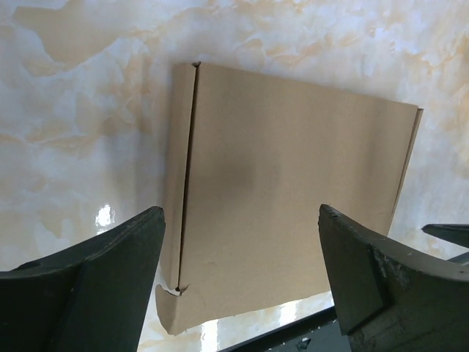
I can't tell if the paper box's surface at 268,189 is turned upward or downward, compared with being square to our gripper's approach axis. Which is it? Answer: up
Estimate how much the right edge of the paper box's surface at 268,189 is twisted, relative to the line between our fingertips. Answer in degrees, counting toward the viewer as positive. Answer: -28
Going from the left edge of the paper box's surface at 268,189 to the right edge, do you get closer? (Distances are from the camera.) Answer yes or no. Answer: no
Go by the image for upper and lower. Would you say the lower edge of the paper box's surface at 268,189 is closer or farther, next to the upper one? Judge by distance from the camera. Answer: farther
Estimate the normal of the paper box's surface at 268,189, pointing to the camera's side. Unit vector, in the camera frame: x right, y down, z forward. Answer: [0.45, 0.27, -0.85]
